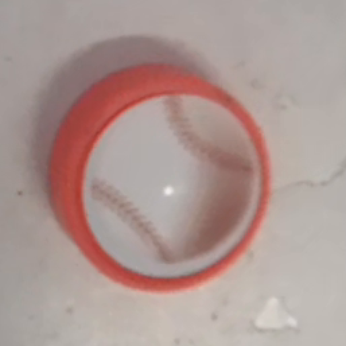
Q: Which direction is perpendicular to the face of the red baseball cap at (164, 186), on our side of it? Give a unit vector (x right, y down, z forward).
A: [0.32, 0.23, -0.92]
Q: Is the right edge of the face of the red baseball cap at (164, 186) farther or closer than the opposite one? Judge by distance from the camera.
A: Farther
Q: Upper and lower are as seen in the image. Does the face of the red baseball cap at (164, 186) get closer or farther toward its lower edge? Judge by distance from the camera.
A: Farther
